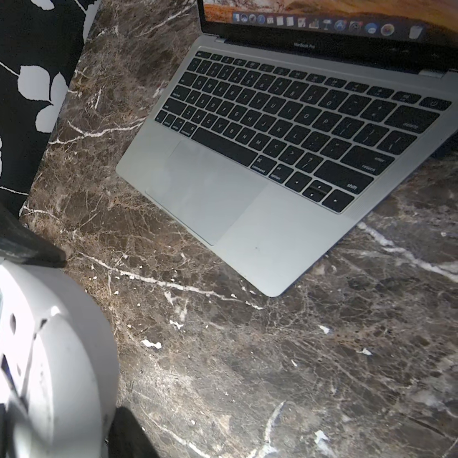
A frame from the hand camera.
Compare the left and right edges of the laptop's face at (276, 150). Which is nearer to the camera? the right edge
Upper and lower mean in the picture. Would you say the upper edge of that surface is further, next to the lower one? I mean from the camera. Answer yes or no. yes
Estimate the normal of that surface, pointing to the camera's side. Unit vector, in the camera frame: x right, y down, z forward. [-0.30, -0.26, -0.92]
